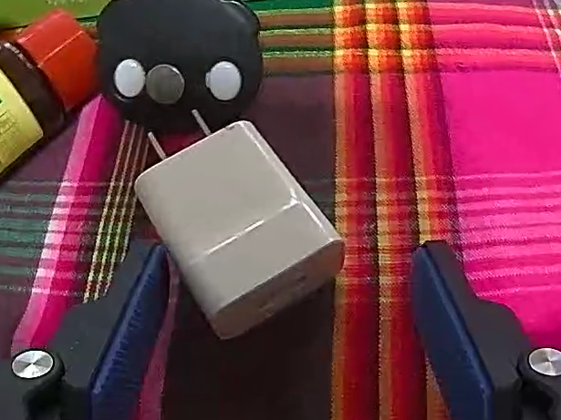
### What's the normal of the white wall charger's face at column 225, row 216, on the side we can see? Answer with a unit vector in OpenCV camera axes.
[-0.09, -0.47, -0.88]

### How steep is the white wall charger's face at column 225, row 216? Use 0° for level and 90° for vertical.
1°.

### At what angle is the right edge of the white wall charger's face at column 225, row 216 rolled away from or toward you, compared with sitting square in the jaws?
5° toward.

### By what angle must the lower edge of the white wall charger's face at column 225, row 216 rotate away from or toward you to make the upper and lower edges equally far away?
Turn it 28° away from me.

